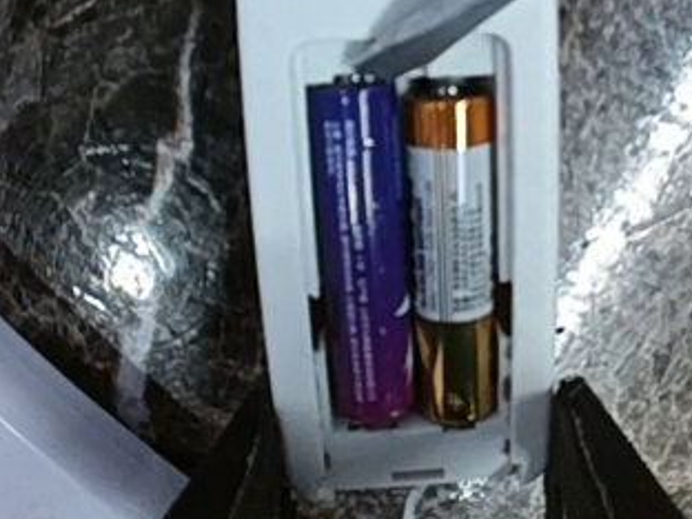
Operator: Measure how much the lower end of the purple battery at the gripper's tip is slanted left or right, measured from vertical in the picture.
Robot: 4° right
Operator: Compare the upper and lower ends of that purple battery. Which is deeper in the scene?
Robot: the lower end
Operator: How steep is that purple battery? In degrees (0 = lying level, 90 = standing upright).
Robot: 3°
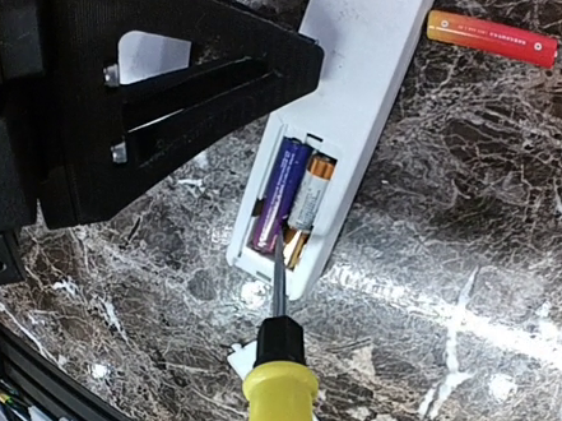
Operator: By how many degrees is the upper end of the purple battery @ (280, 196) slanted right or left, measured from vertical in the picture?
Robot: 21° right
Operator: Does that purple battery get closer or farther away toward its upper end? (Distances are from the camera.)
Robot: closer
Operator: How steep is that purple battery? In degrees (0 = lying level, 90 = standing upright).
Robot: 3°
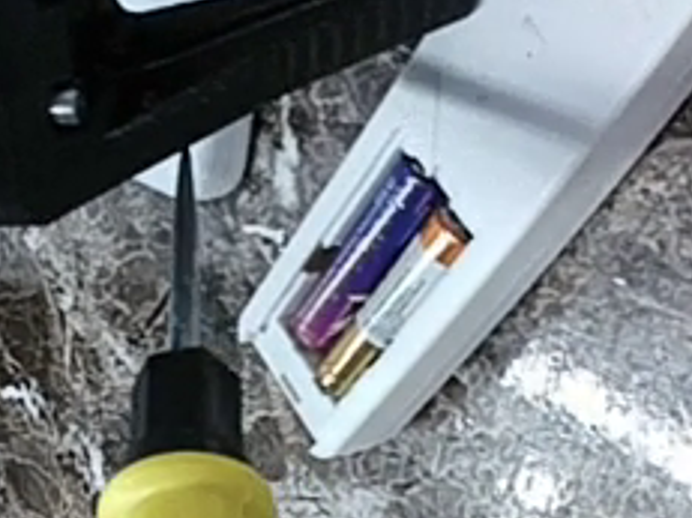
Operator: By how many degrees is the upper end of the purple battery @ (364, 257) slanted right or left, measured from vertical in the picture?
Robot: 36° right
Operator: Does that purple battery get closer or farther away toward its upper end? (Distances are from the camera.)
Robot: closer
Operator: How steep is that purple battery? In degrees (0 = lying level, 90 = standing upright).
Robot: 1°
